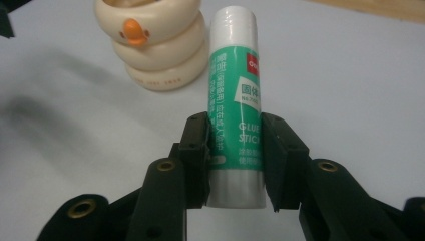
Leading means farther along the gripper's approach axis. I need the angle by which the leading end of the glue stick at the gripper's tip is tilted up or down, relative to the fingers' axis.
Up by 57 deg
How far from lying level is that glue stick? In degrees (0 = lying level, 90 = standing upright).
18 deg
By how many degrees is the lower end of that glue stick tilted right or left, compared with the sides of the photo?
Right by 3 deg
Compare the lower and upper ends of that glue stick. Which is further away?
The upper end
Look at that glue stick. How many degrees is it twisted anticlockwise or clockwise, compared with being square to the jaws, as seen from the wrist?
Anticlockwise by 2 deg
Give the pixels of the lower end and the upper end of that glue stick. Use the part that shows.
x=240, y=208 and x=229, y=6
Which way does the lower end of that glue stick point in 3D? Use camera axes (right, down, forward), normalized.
[0.03, 0.96, -0.26]
